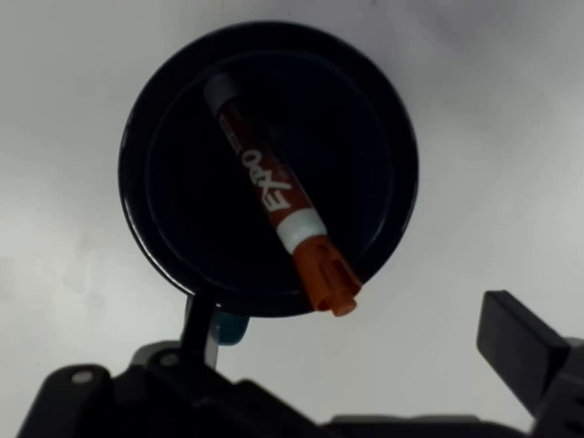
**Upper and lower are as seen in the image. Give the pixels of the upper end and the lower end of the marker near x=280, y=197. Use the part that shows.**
x=210, y=78 and x=348, y=312

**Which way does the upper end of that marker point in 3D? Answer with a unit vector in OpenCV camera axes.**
[-0.46, -0.78, 0.43]

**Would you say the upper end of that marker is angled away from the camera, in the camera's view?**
yes

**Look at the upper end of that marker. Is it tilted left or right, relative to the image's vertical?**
left

